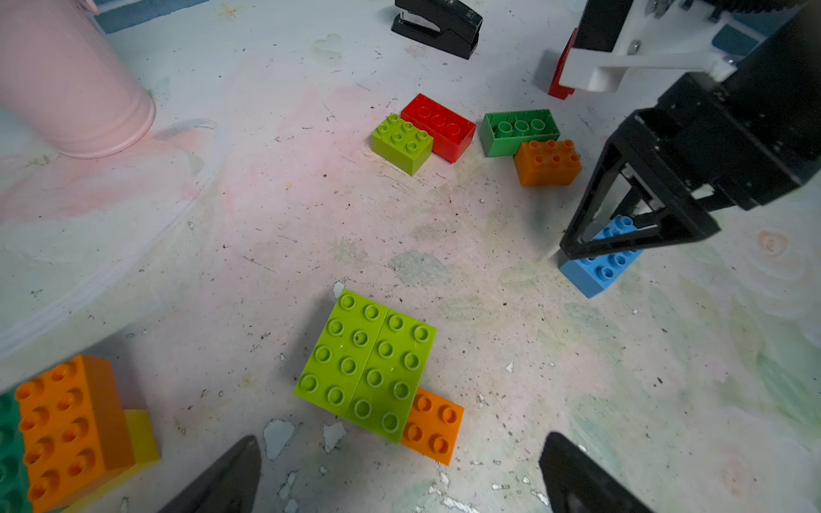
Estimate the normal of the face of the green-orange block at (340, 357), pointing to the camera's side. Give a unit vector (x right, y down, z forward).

[0.06, -0.43, -0.90]

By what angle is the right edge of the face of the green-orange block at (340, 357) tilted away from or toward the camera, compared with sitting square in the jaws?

2° away

